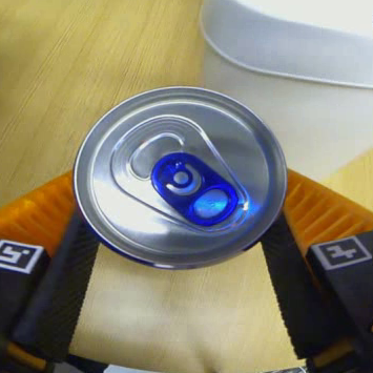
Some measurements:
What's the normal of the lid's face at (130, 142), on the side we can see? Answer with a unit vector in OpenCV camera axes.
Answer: x=0.08, y=0.03, z=-1.00
